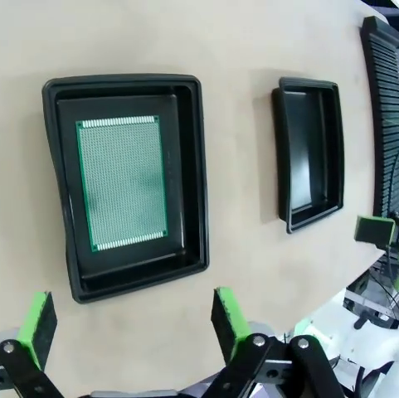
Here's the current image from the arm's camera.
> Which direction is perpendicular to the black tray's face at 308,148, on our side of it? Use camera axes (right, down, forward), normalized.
(0.54, 0.17, -0.82)
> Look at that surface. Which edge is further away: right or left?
The right edge.
